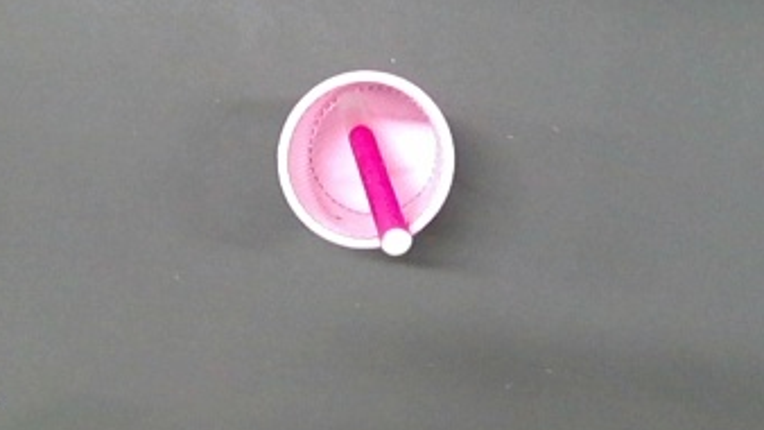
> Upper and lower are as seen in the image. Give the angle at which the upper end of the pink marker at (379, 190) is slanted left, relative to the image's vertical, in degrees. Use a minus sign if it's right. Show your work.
Ends: upper (357, 125); lower (401, 255)
Result: 18
